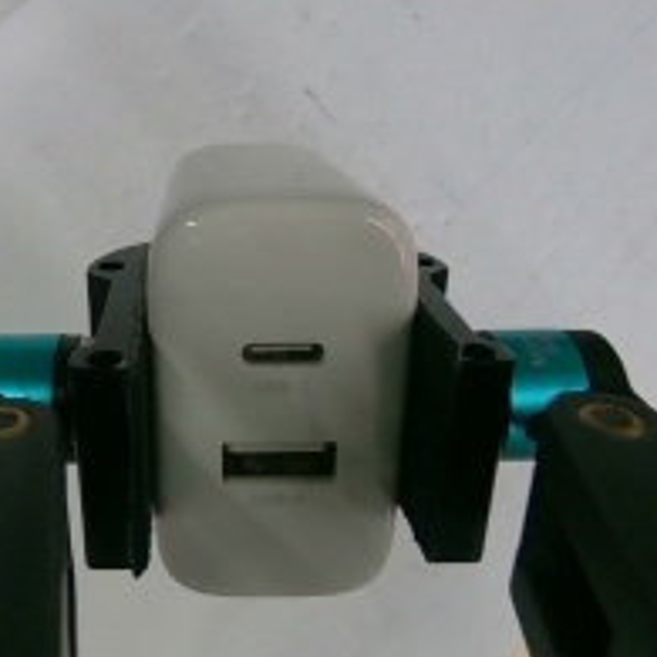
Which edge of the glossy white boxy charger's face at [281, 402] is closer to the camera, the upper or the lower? upper
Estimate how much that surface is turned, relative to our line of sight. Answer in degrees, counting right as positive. 8
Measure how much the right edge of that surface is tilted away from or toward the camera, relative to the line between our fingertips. 0 deg
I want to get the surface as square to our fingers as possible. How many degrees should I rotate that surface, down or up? turn it 2 deg down
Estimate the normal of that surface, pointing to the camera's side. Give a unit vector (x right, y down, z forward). [0.19, 0.31, -0.93]
